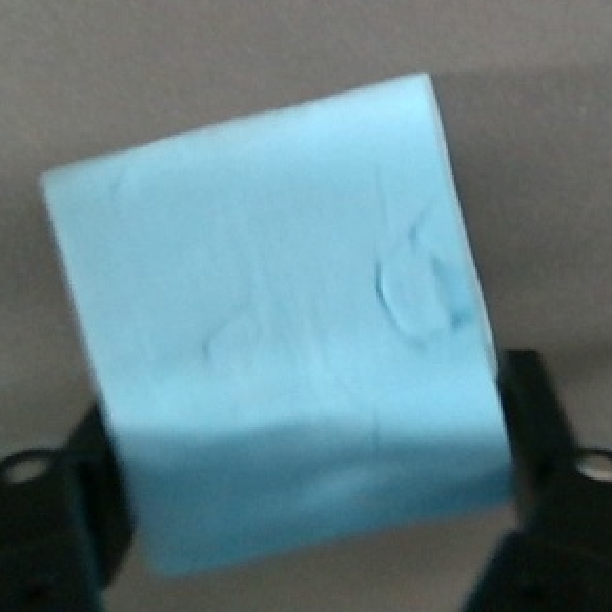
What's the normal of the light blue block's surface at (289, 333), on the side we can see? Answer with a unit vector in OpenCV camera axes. x=-0.04, y=0.31, z=-0.95
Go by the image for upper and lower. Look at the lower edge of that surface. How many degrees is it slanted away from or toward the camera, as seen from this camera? Away by 20 deg
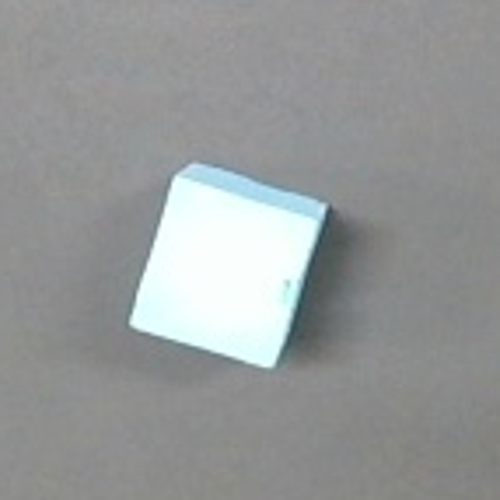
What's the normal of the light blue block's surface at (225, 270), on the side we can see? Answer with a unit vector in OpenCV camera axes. x=-0.14, y=0.10, z=-0.99
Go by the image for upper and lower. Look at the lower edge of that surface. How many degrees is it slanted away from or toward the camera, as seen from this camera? Away by 7 deg
